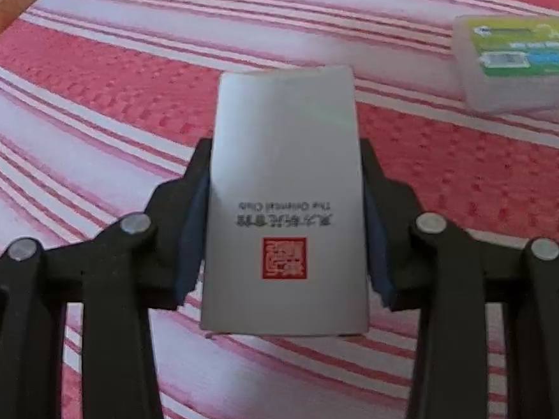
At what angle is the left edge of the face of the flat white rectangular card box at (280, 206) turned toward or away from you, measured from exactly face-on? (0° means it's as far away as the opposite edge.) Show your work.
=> Normal (right, down, forward): (-0.10, -0.22, -0.97)
Result: 6° away
